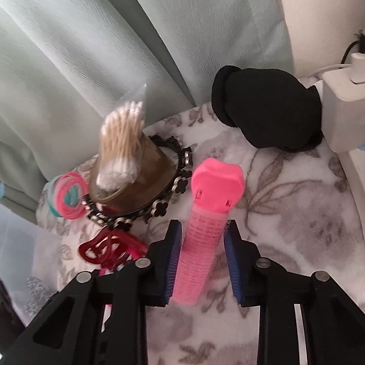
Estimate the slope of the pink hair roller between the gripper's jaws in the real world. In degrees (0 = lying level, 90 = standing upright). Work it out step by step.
Ends: upper column 223, row 161; lower column 183, row 304
Axis, lower to upper (right, down, forward): [0.21, -0.95, -0.24]
Up: [-0.51, -0.42, -0.75]
Result: 28 deg
